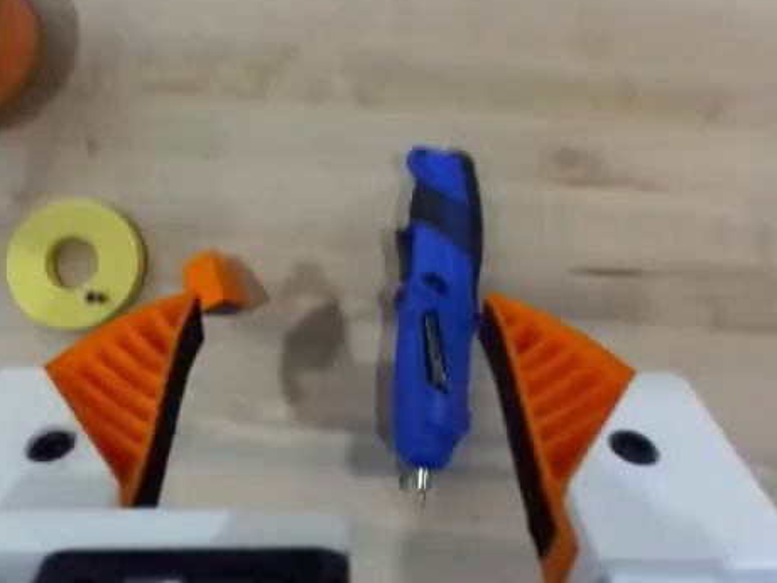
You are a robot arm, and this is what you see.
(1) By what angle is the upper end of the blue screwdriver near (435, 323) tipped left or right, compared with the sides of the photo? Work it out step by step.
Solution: Ends: upper (454, 149); lower (415, 503)
Result: 6° right
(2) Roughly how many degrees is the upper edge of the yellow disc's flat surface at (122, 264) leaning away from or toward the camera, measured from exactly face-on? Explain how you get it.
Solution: Normal (right, down, forward): (0.06, -0.06, -1.00)
Result: 6° away
